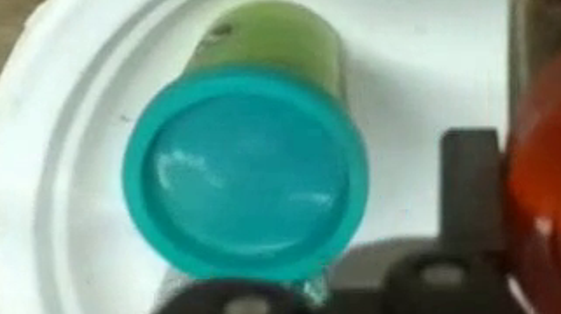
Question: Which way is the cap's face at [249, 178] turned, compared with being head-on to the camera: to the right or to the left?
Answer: To the left

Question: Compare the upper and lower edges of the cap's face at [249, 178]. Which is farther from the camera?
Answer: The lower edge

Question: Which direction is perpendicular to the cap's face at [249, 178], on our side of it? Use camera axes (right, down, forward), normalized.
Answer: (-0.15, 0.50, -0.85)

